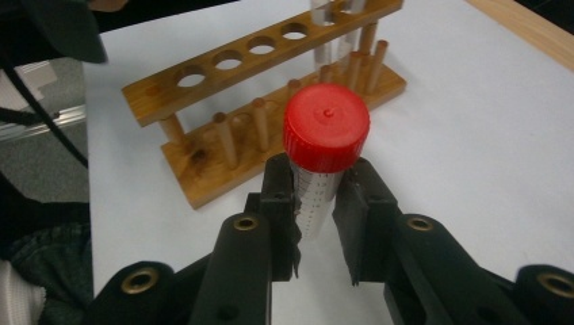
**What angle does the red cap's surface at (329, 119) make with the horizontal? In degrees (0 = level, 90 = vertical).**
14 degrees

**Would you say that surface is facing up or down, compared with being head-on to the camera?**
up

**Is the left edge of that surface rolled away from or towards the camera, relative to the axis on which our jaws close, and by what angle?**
1 degree towards

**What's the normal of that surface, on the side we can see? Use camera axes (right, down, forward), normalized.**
[0.03, -0.35, -0.94]

